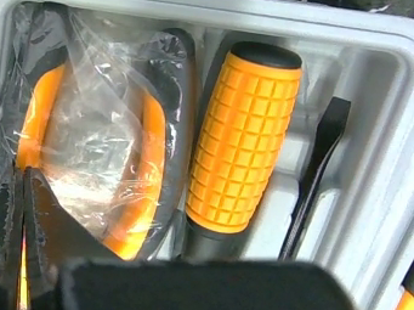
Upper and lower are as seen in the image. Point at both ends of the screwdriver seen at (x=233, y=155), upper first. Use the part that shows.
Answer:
(x=268, y=43) and (x=199, y=263)
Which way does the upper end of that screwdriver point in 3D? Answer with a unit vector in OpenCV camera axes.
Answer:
x=0.25, y=-0.88, z=-0.40
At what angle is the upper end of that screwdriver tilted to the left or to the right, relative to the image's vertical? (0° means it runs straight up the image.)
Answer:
17° right
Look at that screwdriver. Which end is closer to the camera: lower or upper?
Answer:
upper
